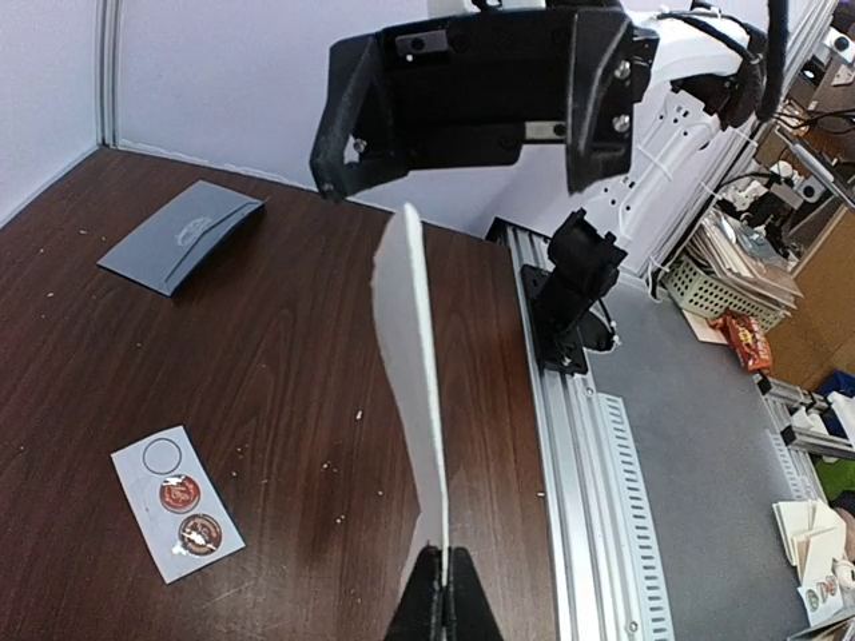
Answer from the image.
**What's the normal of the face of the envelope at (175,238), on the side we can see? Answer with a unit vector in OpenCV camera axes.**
x=0.29, y=-0.69, z=-0.66

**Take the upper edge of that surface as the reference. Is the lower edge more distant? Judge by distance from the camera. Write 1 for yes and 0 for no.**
0

